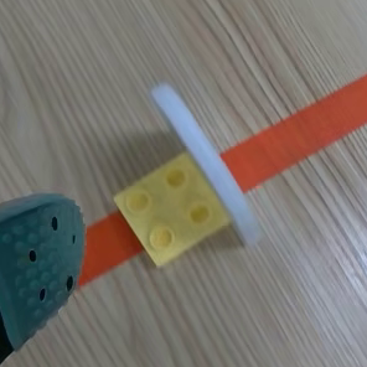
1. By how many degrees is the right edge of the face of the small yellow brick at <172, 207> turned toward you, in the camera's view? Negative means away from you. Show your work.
Normal (right, down, forward): x=-0.13, y=-0.11, z=-0.98
Result: 9
